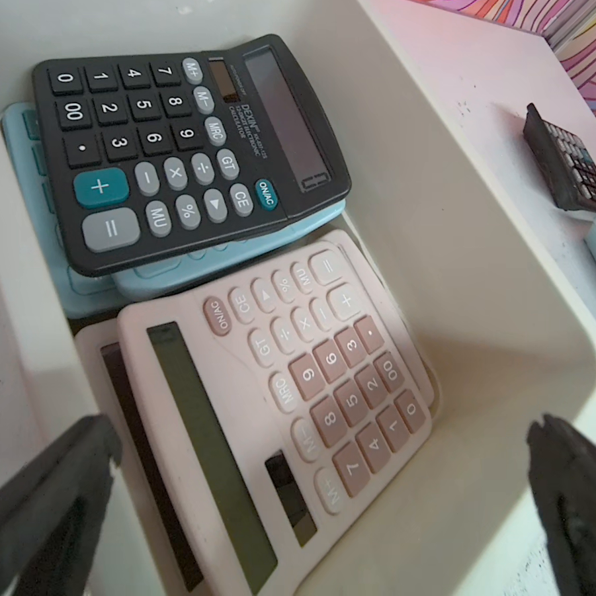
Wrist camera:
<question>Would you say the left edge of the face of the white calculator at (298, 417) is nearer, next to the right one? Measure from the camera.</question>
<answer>yes</answer>
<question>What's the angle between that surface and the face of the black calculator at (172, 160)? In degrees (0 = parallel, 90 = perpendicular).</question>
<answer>14 deg</answer>
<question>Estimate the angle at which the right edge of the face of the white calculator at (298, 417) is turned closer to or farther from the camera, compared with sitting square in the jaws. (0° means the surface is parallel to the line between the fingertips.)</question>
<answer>34 deg farther</answer>
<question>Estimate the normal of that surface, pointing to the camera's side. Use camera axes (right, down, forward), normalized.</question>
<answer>[0.52, -0.37, -0.77]</answer>
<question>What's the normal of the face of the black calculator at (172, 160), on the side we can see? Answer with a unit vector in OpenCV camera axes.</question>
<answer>[0.33, -0.32, -0.89]</answer>
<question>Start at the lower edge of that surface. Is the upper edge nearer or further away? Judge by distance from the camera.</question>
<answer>further away</answer>
